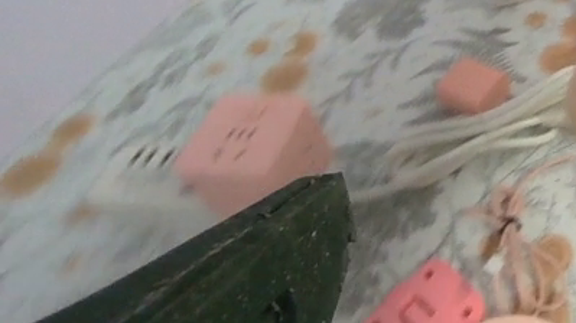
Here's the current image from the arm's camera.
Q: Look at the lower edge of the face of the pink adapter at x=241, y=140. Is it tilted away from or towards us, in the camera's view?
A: Towards us
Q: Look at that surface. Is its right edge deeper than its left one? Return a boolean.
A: False
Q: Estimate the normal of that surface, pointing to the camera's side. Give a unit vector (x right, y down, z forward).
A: [-0.34, -0.56, -0.75]
